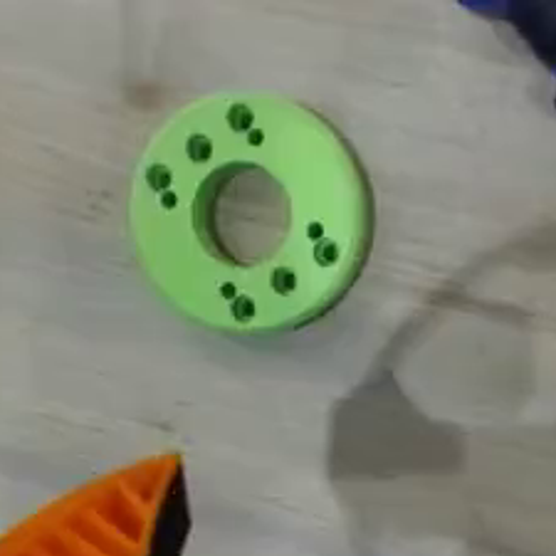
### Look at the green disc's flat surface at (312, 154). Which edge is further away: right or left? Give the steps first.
Normal (right, down, forward): x=-0.27, y=0.00, z=-0.96
Result: Left

